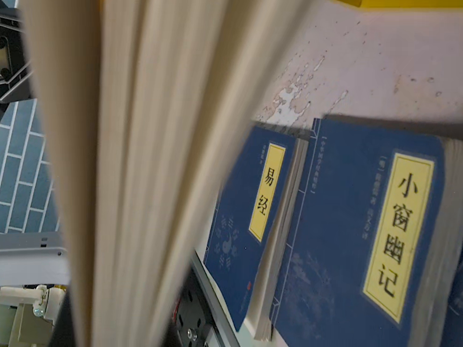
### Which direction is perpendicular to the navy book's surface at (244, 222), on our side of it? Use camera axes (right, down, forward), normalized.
[-0.87, -0.21, -0.44]

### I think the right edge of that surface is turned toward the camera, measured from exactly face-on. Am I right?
Yes

